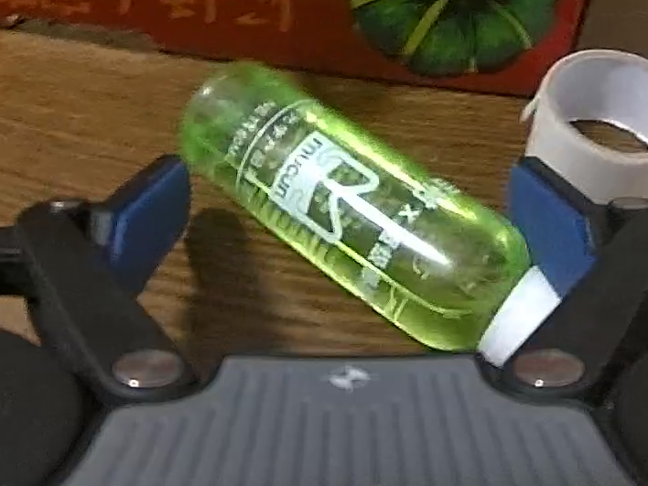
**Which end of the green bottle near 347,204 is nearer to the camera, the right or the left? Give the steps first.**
Ends: right 501,311; left 197,90
Axis, left to right (right, down, forward): (0.73, 0.58, -0.37)
Result: Right

